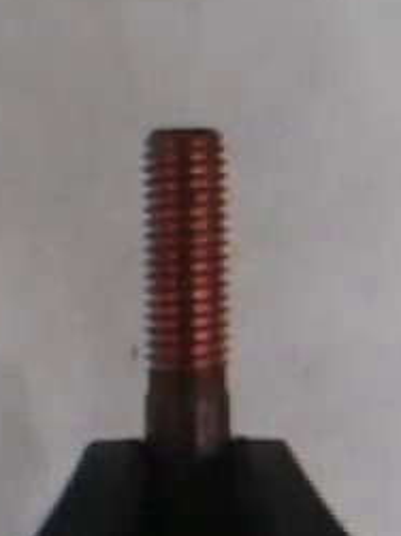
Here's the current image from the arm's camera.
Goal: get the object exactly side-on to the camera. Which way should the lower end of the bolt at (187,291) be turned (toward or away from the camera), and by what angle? turn it 8 degrees away from the camera
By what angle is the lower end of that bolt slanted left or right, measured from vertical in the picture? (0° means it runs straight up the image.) 2 degrees right
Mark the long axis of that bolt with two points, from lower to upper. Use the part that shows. (192,456) and (182,129)
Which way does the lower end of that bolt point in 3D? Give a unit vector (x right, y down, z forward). (0.03, 0.99, -0.15)
